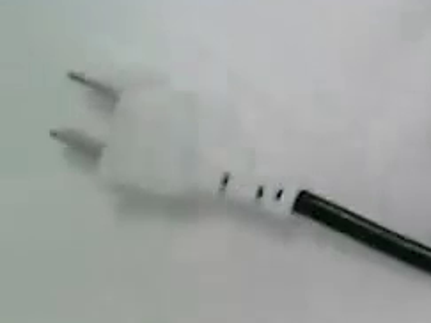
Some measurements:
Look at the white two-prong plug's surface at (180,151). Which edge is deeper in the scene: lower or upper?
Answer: The lower edge.
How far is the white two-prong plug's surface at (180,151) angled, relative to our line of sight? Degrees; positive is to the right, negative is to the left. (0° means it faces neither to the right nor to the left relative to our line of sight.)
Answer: -24
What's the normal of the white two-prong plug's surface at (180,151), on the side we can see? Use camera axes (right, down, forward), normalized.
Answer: [-0.36, 0.21, -0.91]
